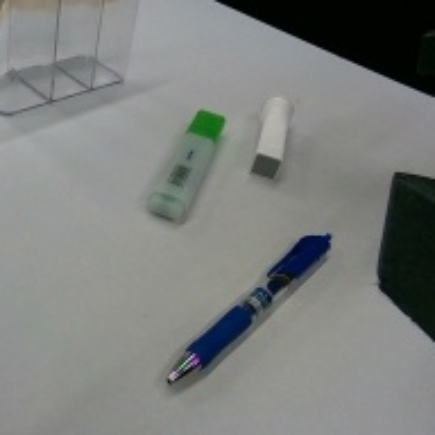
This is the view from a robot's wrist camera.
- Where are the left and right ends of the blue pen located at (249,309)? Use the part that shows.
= (169,385) and (327,234)
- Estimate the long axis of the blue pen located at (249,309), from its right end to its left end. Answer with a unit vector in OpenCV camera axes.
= x=-0.58, y=0.40, z=-0.71
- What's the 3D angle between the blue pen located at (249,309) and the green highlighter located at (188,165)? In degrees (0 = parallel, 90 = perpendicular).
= 25°
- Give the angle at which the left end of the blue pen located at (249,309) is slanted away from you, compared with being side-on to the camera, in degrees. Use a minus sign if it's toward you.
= -43
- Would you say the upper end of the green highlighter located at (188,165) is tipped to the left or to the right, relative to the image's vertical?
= right
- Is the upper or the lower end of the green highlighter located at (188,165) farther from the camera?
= upper
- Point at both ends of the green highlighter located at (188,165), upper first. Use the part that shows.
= (213,112) and (164,217)
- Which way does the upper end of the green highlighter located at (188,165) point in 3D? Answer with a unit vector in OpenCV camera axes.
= x=0.21, y=-0.62, z=0.76
